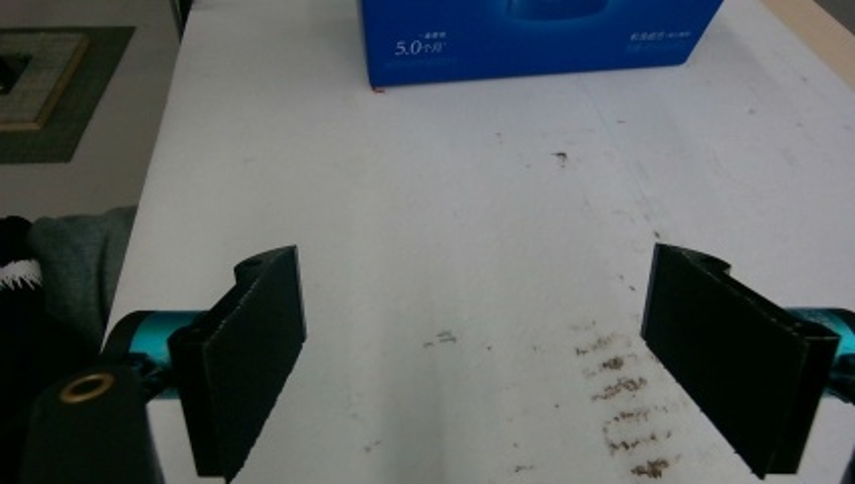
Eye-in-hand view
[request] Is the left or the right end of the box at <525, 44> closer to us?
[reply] left
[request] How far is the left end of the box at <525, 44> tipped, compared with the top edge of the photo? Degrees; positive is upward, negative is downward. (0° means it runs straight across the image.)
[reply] -2
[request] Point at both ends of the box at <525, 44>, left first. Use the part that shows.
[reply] <364, 50> and <713, 38>
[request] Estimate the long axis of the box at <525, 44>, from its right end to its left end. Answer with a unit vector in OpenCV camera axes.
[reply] (-0.99, 0.10, -0.14)
